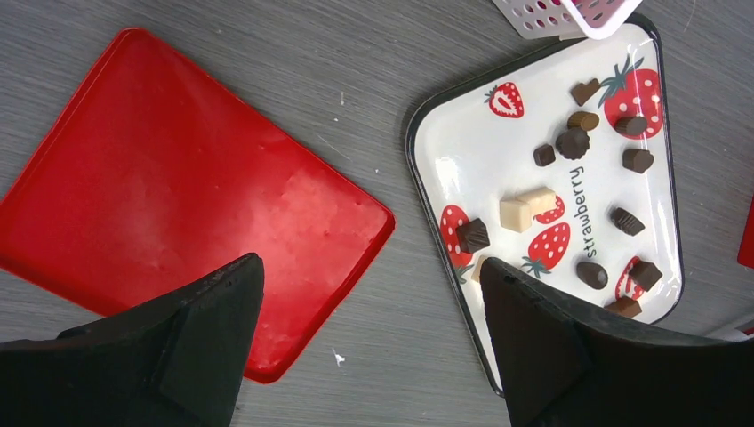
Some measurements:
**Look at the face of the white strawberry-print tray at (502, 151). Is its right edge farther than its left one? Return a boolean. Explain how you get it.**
Normal (right, down, forward): [0.25, 0.28, -0.93]
Result: true

